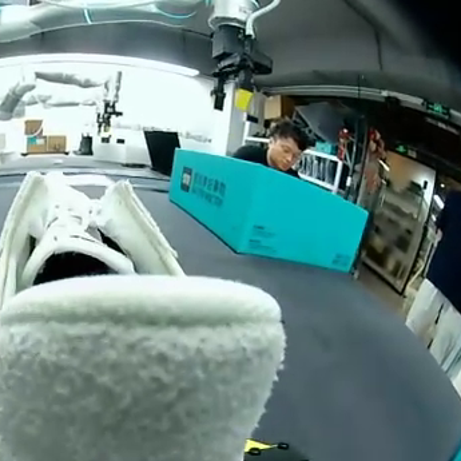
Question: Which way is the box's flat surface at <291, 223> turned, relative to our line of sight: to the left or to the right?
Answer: right

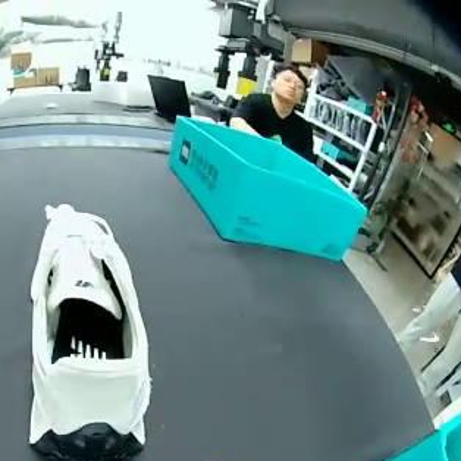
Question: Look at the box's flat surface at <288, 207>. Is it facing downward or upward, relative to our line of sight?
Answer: down

